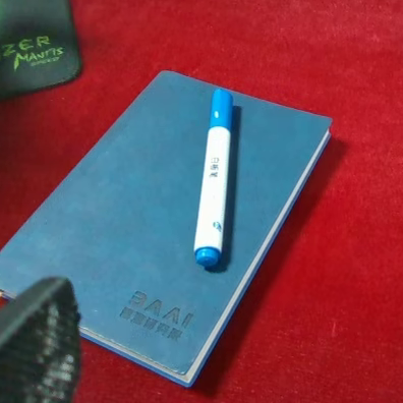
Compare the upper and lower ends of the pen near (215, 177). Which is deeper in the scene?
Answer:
upper
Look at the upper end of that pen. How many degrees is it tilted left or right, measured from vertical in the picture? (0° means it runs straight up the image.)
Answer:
6° right
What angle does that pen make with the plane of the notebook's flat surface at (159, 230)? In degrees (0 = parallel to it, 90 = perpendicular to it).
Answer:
0°
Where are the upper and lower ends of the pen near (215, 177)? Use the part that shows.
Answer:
(224, 90) and (205, 266)
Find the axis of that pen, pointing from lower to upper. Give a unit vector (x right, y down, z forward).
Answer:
x=0.09, y=-0.80, z=0.59
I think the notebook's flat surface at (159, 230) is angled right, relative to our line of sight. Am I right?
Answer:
no
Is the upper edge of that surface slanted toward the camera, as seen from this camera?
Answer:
no
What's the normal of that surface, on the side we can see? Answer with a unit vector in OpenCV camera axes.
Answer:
x=-0.16, y=-0.59, z=-0.79
